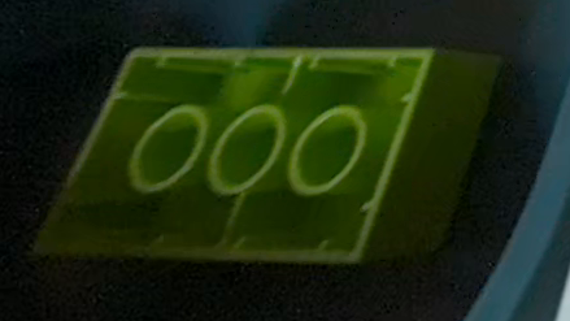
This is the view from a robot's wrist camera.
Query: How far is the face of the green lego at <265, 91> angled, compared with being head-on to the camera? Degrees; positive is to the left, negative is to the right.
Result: 47
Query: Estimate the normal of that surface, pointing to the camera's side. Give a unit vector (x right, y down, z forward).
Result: (-0.70, -0.14, -0.70)
